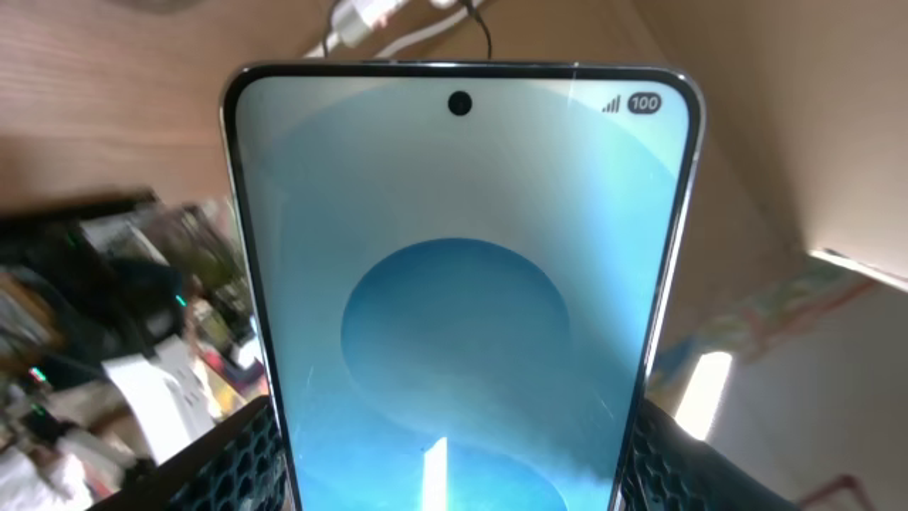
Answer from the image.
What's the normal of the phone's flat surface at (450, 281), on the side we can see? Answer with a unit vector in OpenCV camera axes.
(-0.03, 0.38, -0.92)
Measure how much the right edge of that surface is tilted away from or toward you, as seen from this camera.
toward by 3°
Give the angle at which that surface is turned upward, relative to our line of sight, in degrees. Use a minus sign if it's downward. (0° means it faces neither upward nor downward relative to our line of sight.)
-26
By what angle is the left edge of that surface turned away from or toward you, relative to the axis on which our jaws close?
away by 2°
